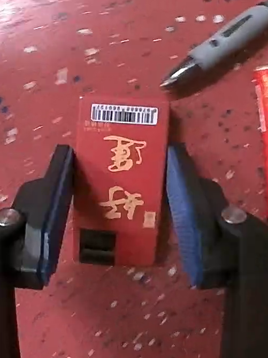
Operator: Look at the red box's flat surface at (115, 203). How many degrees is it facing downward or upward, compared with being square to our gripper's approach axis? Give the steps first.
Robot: Normal (right, down, forward): [0.02, 0.27, -0.96]
Fingers: [-0.05, -0.56, 0.83]
Result: Up by 18 deg.
